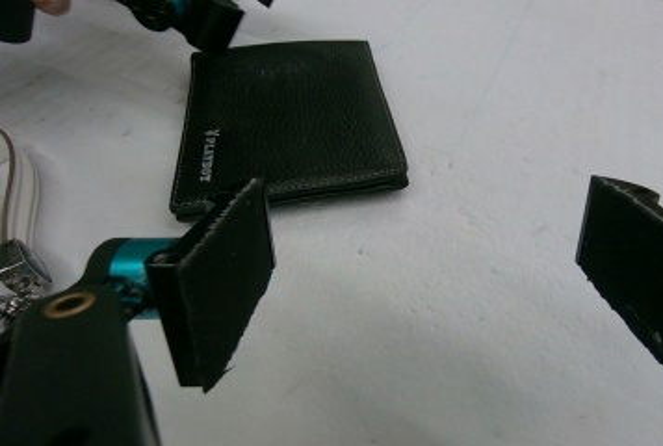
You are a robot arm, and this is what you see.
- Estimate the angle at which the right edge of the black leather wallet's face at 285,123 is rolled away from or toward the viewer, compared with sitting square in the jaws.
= 1° away from the viewer
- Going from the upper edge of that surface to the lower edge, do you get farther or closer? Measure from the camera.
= closer
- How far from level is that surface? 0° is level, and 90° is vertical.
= 1°
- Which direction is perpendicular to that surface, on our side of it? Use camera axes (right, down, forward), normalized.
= [-0.10, -0.60, -0.80]
